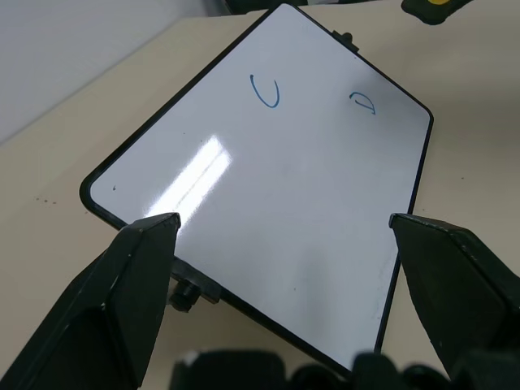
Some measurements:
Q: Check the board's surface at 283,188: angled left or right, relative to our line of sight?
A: Right.
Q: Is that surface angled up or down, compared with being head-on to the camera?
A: Up.
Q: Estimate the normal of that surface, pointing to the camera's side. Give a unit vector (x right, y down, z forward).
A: [0.40, -0.40, -0.82]
